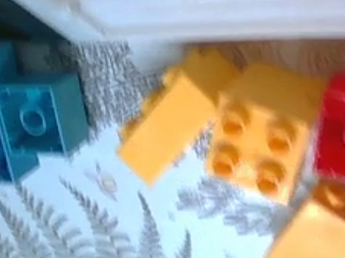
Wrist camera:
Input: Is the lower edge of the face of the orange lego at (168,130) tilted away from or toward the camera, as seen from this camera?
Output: away from the camera
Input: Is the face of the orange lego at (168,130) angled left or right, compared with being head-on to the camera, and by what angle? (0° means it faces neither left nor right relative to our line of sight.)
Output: left by 30°
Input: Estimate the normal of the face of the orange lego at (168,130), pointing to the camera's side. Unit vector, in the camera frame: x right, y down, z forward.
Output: x=-0.45, y=0.39, z=-0.80
